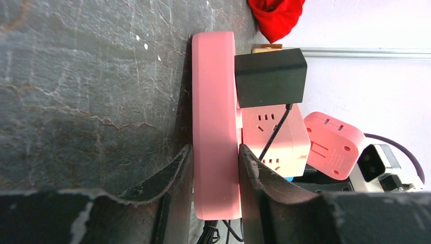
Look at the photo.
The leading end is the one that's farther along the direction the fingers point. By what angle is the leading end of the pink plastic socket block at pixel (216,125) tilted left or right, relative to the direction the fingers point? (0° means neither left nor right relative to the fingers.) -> 0°
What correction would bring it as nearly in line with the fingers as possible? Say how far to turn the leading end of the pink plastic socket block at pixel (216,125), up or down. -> Turn it 31° down
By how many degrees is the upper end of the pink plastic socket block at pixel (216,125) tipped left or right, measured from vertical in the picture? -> 1° left
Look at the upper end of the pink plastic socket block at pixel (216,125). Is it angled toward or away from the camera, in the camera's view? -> Away
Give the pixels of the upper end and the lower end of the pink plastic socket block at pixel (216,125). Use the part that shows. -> (214,32) and (217,219)
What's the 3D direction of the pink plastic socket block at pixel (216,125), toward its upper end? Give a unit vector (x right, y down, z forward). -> x=-0.01, y=-0.99, z=0.14
